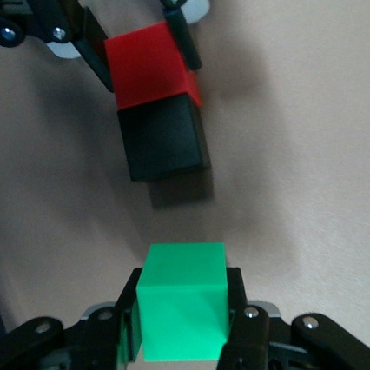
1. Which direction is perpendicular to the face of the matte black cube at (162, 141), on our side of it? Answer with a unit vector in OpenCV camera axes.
[-0.20, 0.03, -0.98]
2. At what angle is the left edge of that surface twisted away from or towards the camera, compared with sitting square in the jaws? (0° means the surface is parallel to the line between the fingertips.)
8° away
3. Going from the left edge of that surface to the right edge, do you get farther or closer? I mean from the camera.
Closer
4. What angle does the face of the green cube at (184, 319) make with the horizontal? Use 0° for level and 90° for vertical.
10°
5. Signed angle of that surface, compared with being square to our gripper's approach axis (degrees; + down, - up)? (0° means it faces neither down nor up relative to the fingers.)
2
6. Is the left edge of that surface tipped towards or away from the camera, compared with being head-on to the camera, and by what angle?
7° away
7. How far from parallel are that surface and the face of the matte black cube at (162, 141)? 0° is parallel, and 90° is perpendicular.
11°
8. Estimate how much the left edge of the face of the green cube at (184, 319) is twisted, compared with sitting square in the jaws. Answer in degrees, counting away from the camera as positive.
3
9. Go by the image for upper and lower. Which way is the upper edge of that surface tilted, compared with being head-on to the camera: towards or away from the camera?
Towards
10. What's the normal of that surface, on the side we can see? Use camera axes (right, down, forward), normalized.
[-0.11, 0.21, -0.97]
